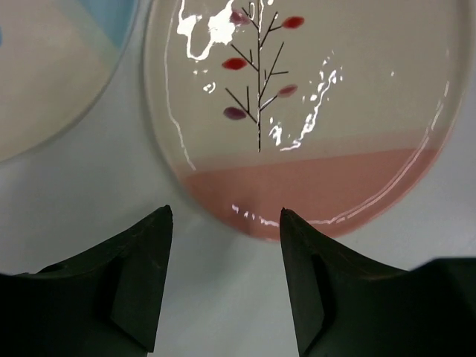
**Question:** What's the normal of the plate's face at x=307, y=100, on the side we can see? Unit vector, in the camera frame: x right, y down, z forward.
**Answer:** (0.29, 0.31, -0.91)

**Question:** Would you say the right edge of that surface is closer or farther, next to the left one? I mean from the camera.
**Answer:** Farther

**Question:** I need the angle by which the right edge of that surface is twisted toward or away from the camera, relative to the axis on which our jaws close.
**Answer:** 17 degrees away from the camera

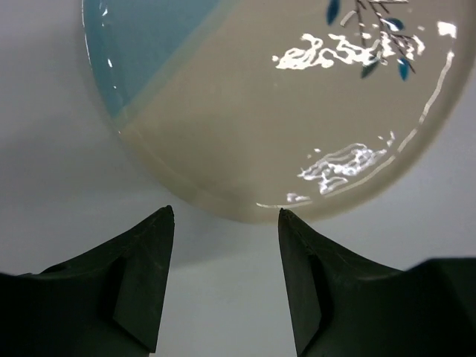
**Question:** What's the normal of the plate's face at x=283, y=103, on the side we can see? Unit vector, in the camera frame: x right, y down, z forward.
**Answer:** (0.08, 0.35, -0.93)

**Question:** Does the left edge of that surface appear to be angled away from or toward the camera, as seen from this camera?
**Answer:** Toward the camera

